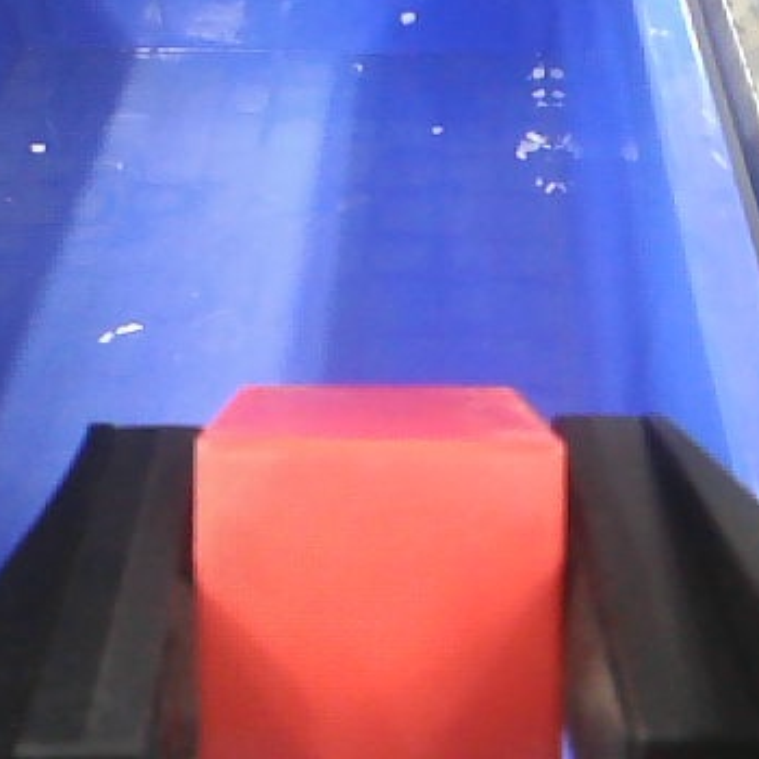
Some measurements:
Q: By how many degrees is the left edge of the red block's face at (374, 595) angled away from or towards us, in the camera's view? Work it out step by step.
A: Normal (right, down, forward): x=0.05, y=0.20, z=-0.98
Result: Towards us by 3 degrees.
